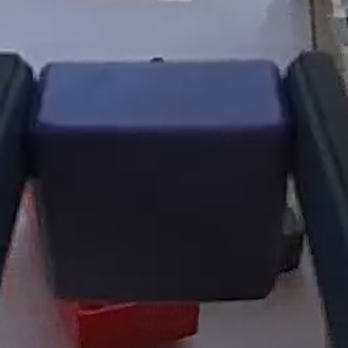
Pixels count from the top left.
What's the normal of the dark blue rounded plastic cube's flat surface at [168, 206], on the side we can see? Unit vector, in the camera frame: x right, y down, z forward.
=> [-0.03, 0.70, -0.71]
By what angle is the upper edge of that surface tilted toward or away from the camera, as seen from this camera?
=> 47 degrees toward
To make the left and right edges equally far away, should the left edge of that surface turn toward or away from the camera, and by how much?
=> turn it 3 degrees toward the camera
